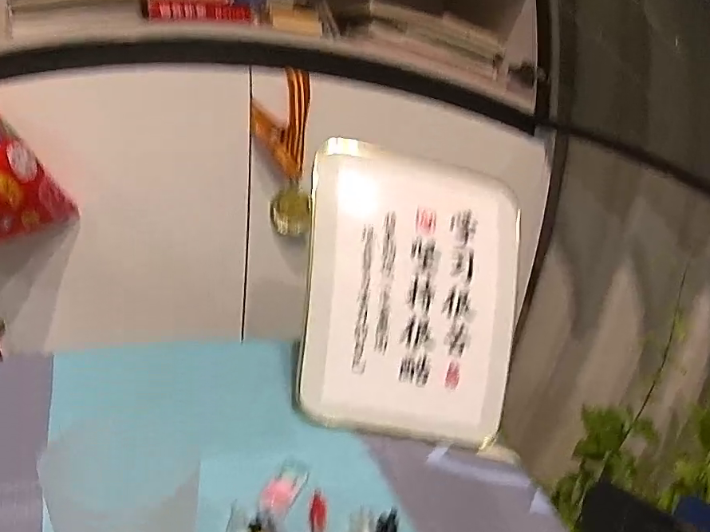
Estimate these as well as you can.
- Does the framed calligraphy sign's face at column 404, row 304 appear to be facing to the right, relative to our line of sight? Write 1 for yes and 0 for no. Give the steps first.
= Normal (right, down, forward): (0.18, -0.14, -0.97)
Result: 1
